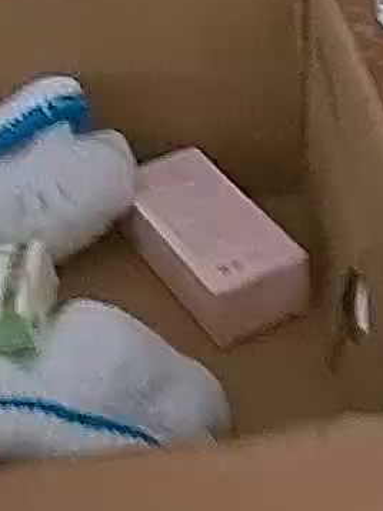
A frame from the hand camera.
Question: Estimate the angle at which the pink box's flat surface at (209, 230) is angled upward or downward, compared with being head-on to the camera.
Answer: up by 49°

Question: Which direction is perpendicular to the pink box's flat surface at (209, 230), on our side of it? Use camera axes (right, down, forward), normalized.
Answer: (-0.03, -0.74, -0.68)

